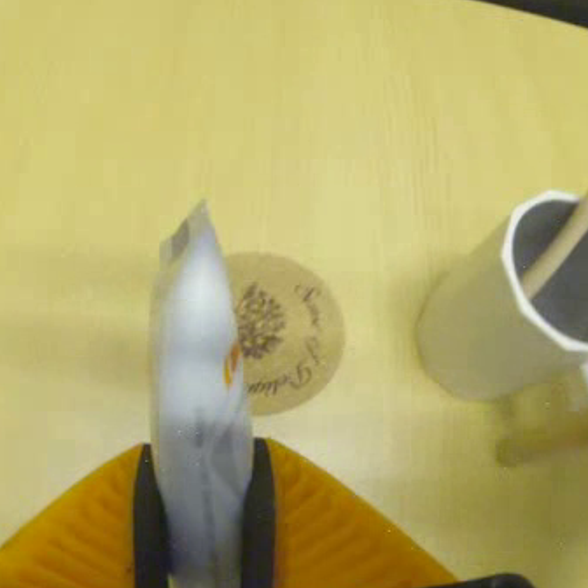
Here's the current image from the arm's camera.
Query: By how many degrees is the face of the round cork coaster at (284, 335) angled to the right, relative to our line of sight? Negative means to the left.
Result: 10
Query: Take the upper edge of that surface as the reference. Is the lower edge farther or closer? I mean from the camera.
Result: closer
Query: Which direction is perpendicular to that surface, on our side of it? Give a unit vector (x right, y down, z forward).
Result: x=0.18, y=-0.33, z=-0.92
